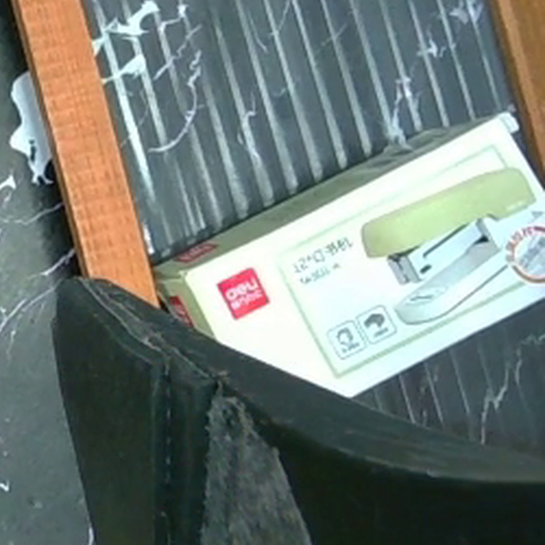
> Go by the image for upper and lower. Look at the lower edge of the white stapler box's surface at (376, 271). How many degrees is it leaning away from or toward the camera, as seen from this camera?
0 degrees
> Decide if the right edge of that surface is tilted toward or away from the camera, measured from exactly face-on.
away from the camera
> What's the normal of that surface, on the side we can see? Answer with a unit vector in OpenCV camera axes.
[0.41, 0.00, -0.91]
